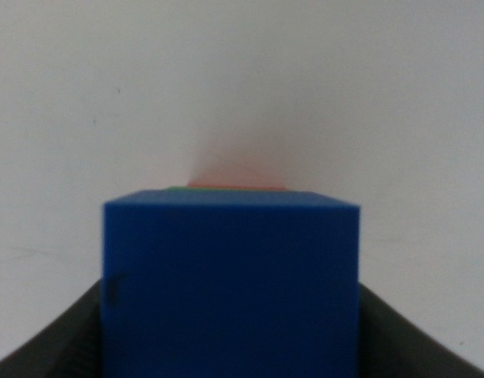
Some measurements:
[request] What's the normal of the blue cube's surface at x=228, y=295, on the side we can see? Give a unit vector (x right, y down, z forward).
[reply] (0.17, -0.08, -0.98)
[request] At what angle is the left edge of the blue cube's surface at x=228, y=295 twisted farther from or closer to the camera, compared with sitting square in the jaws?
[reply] 5° closer
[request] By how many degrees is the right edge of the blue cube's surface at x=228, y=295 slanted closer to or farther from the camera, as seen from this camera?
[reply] 8° farther
